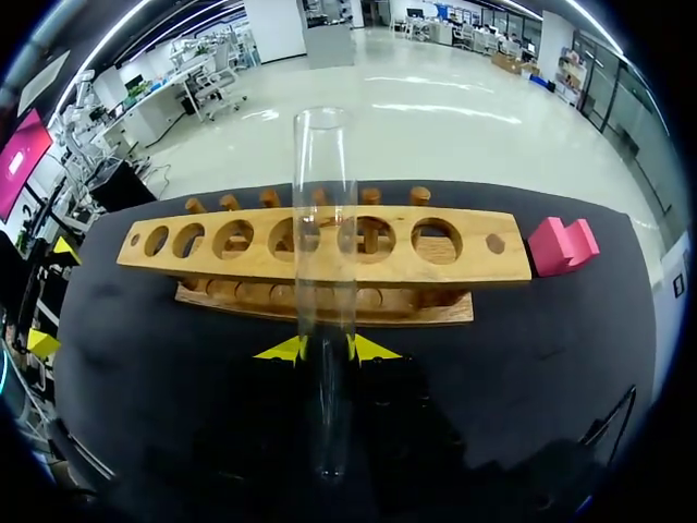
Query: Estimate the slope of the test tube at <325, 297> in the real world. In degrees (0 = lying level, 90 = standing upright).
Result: 29°
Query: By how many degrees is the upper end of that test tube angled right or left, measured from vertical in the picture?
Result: 1° left
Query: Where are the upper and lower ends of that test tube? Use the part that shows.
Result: <324, 107> and <331, 484>
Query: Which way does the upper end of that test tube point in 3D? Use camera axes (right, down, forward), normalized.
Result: x=-0.01, y=-1.00, z=-0.03
